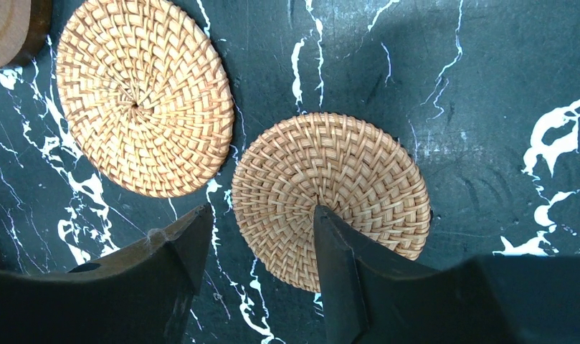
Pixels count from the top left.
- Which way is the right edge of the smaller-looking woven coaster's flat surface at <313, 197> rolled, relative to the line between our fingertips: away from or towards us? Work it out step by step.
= Normal (right, down, forward): [-0.28, 0.37, -0.89]
Line between the fingertips: [1.00, -0.01, 0.06]
Result: towards
